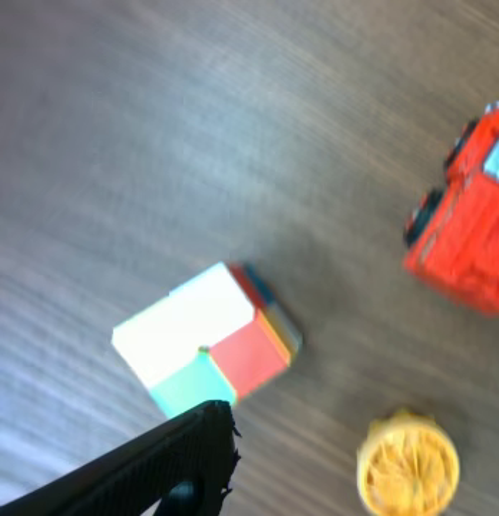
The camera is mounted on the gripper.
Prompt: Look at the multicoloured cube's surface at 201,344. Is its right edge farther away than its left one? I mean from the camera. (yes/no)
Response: No

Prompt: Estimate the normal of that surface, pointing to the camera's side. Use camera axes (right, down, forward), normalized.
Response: (-0.18, -0.01, -0.98)

